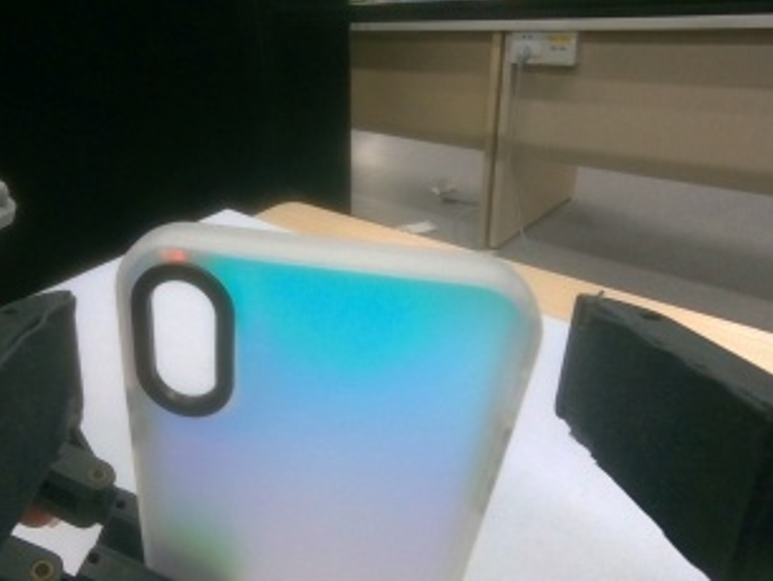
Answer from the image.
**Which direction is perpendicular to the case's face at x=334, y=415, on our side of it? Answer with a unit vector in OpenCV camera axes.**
[0.03, 0.46, -0.89]

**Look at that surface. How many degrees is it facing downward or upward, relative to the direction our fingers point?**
9 degrees down

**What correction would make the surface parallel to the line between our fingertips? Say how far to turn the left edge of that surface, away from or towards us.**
turn it 10 degrees towards us

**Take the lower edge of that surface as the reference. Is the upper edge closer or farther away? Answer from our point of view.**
closer

